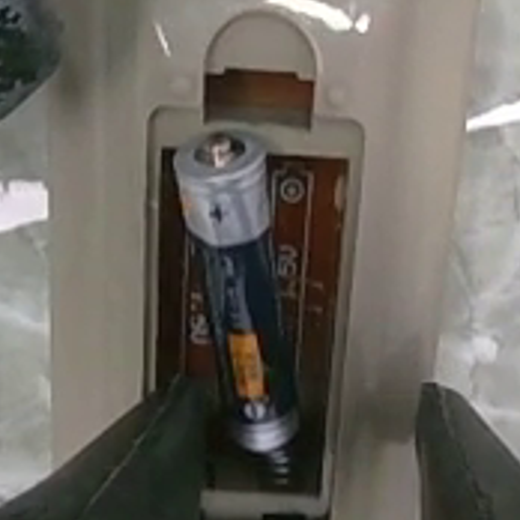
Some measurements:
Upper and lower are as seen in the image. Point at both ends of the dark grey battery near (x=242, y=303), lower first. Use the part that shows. (x=270, y=476) and (x=215, y=132)
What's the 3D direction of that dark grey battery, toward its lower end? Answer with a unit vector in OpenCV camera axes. x=0.13, y=0.88, z=0.46
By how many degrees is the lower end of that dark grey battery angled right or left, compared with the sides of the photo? right by 9 degrees
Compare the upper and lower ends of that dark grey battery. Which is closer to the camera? upper
